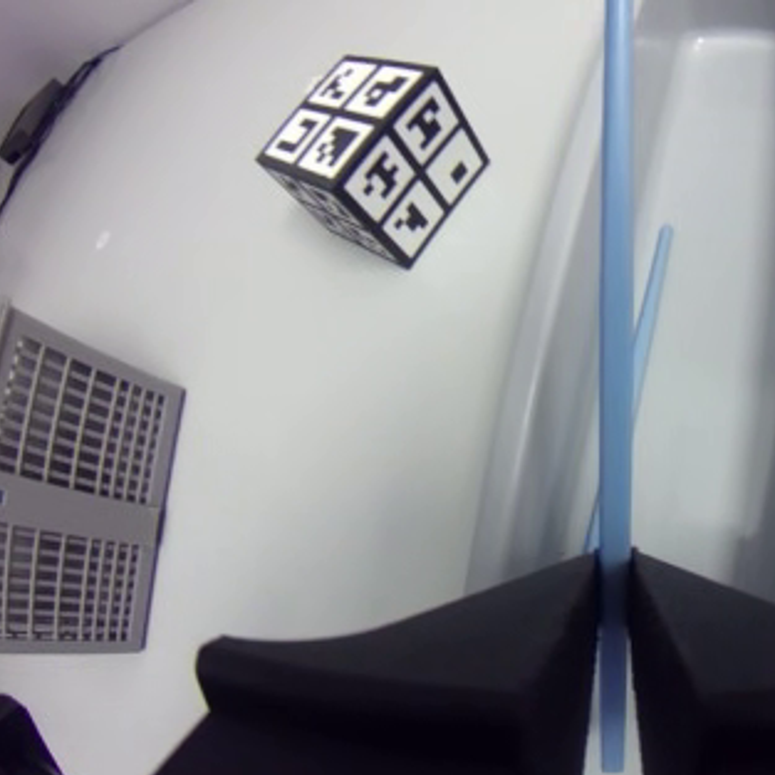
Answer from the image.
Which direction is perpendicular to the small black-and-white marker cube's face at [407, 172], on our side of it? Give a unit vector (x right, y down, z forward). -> [0.65, 0.44, -0.61]
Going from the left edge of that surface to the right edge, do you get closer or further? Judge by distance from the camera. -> further
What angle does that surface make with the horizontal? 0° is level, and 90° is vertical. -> 89 degrees
